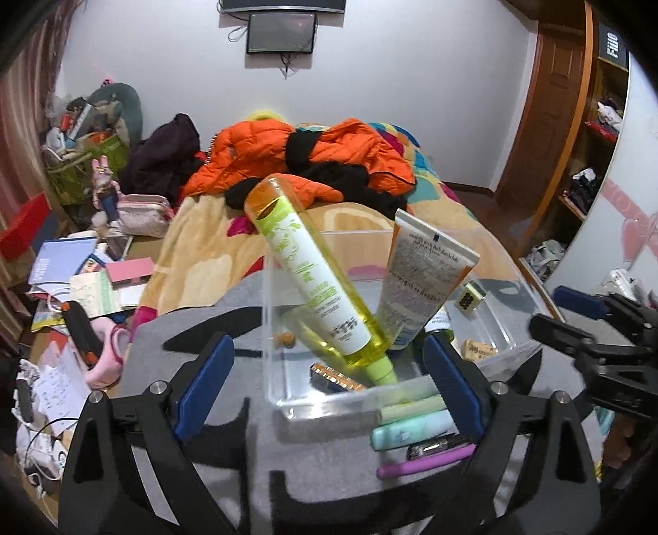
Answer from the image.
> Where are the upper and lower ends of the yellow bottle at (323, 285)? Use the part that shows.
(258, 183) and (390, 385)
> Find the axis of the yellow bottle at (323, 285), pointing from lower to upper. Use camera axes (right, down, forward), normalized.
[-0.55, -0.83, 0.11]
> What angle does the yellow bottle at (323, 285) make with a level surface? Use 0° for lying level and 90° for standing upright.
28 degrees
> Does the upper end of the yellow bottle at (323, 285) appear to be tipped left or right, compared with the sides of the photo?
left
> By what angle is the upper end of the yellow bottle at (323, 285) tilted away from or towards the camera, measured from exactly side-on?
4 degrees away
